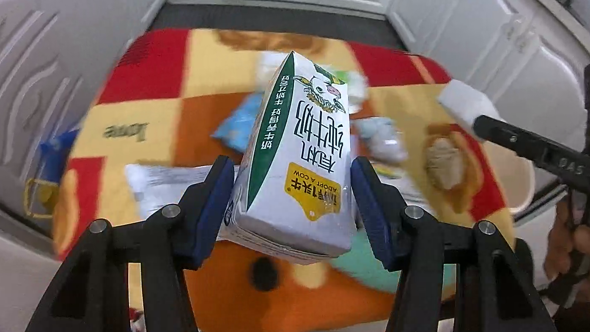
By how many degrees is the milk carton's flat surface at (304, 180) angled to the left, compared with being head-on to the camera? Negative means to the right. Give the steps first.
Normal (right, down, forward): x=0.44, y=-0.40, z=-0.81
Result: -30
